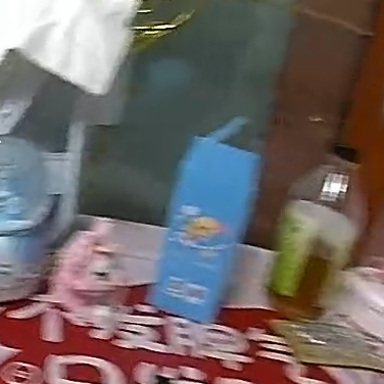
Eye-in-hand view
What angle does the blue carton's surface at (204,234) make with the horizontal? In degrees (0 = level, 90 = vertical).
90°
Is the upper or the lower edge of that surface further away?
lower
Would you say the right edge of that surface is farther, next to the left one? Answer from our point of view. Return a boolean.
false
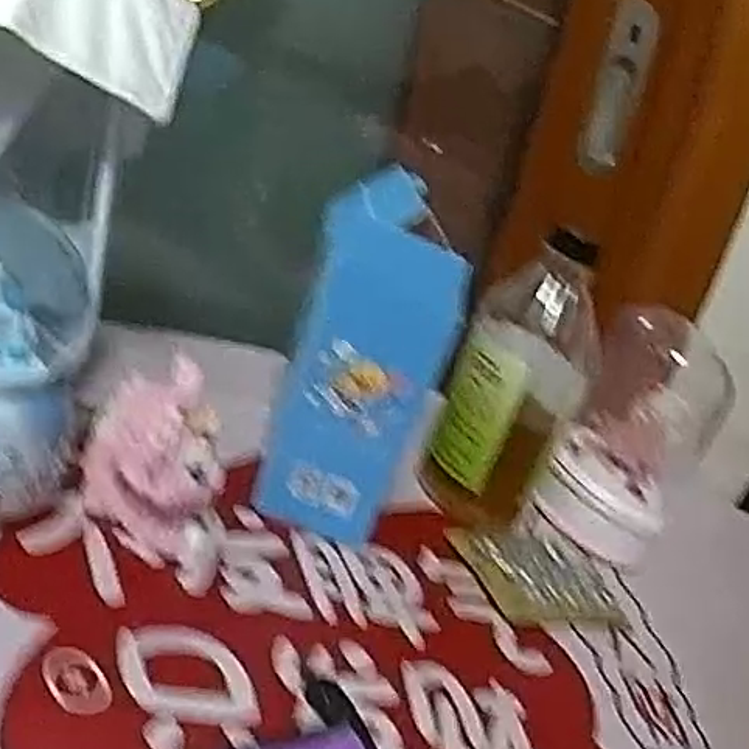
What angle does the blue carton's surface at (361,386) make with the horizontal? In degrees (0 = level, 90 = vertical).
90°
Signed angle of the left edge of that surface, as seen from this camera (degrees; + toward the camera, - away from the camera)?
-1
